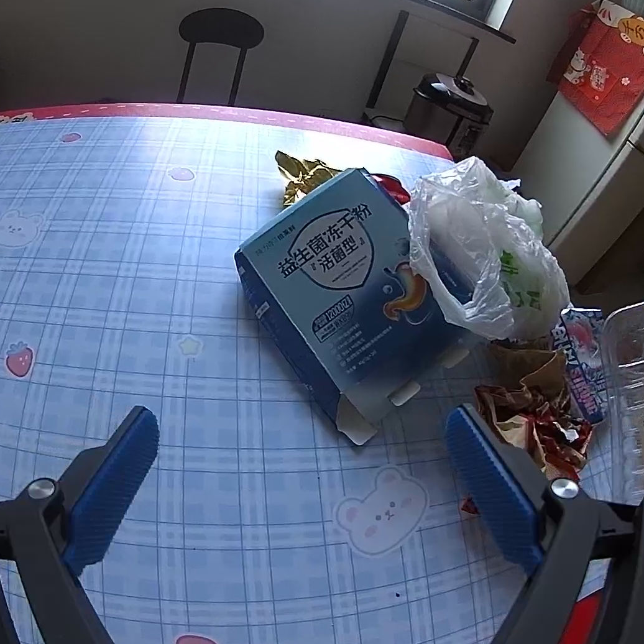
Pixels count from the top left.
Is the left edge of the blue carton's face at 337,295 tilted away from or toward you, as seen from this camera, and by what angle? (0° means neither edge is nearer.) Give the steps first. Normal (right, down, forward): (-0.16, -0.15, -0.98)
Result: 7° away
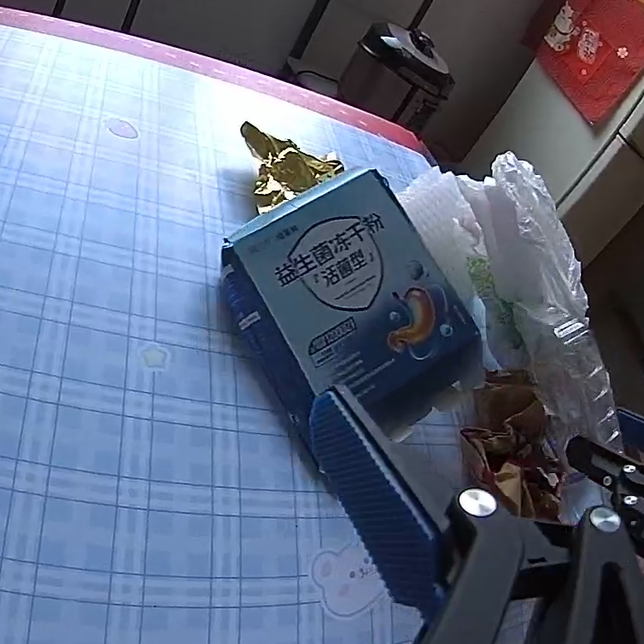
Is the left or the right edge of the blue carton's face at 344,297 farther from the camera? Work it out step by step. Normal (right, down, forward): (0.17, -0.18, -0.97)
Result: right
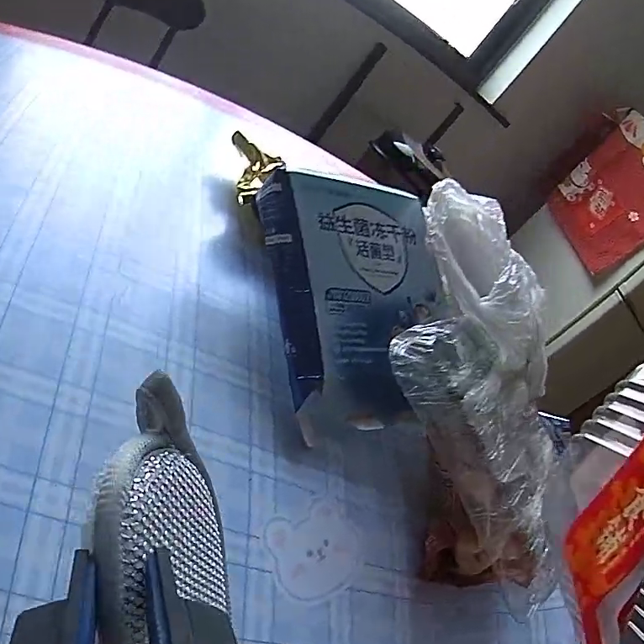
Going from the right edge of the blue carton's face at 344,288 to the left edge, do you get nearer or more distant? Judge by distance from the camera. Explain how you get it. Normal (right, down, forward): (0.51, -0.28, -0.81)
Result: nearer
